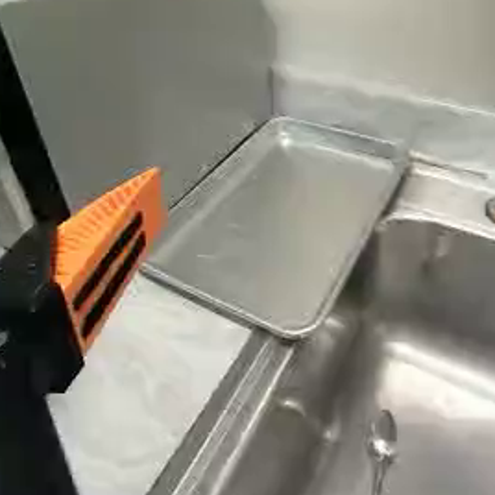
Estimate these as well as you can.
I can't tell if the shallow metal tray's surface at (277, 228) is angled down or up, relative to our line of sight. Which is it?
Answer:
up
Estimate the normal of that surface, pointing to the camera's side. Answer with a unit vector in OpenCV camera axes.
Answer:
x=-0.13, y=-0.66, z=-0.74
